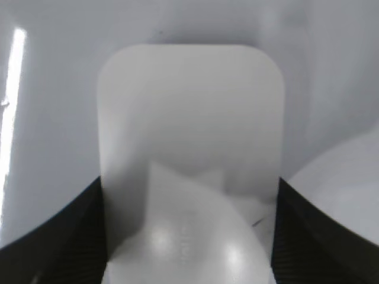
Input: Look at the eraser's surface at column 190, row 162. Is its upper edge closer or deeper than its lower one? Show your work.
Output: Normal (right, down, forward): (0.00, 0.21, -0.98)
Result: closer
